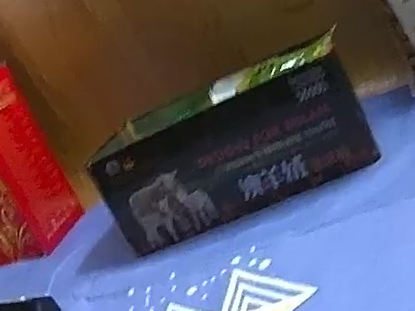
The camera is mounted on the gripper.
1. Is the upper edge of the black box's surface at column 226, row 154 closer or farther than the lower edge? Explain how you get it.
Normal (right, down, forward): (-0.15, 0.32, -0.94)
Result: closer
